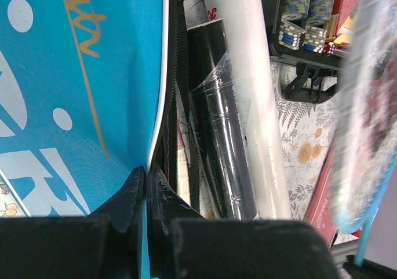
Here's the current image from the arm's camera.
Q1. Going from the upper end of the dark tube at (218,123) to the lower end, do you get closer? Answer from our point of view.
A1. no

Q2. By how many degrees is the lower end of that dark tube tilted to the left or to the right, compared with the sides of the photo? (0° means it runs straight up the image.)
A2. to the right by 11 degrees

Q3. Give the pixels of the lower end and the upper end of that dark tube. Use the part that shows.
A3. (236,220) and (199,25)

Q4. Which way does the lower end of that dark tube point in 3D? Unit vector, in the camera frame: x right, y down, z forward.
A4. [0.20, 0.90, 0.38]

